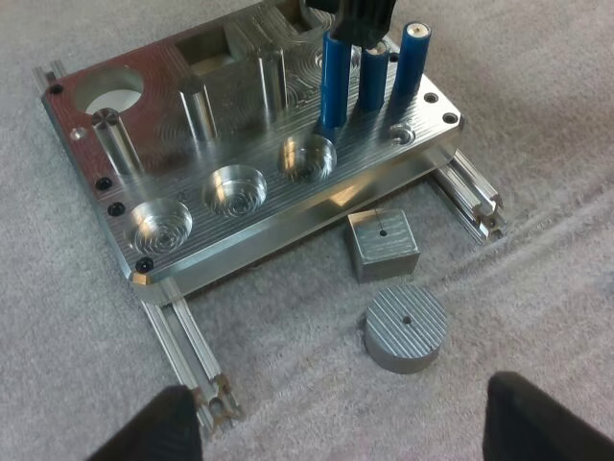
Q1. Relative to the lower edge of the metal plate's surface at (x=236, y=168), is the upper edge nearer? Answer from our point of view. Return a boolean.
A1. False

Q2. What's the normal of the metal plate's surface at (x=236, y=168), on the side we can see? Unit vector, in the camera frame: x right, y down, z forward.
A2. x=-0.01, y=-0.51, z=-0.86

